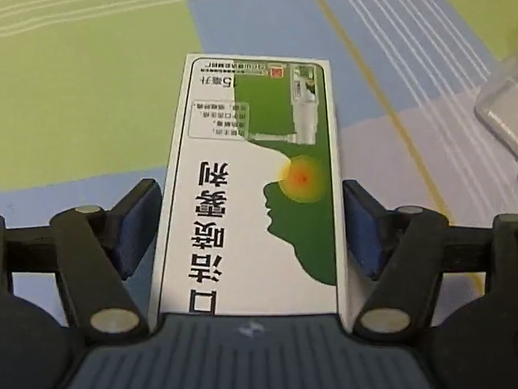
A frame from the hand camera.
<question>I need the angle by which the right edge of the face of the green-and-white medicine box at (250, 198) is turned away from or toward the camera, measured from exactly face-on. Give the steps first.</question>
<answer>Normal (right, down, forward): [0.03, -0.48, -0.88]
Result: 1° away</answer>
